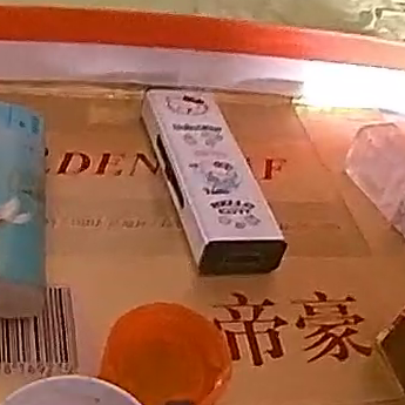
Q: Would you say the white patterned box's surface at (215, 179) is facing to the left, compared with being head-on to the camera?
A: no
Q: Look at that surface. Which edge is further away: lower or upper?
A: the upper edge
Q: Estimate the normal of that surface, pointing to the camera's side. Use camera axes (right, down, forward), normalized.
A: (0.20, -0.75, -0.63)
